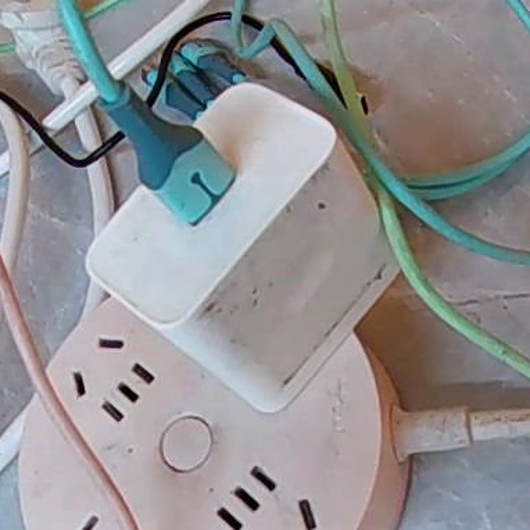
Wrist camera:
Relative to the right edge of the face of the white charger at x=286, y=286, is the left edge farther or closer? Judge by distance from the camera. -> closer
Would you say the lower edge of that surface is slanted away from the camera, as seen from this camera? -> yes
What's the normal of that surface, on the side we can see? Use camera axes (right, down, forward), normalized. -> (0.68, 0.47, -0.57)
